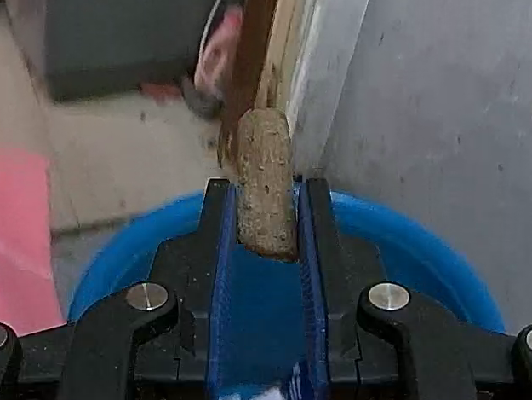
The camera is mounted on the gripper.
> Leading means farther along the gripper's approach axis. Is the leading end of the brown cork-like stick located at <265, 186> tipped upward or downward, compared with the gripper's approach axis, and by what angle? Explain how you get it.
Ends: upper <264, 109>; lower <266, 262>
Axis, lower to upper (right, down, forward): [-0.01, -0.87, 0.50]
Fingers: [-0.02, -0.51, 0.86]
Result: 30 deg upward
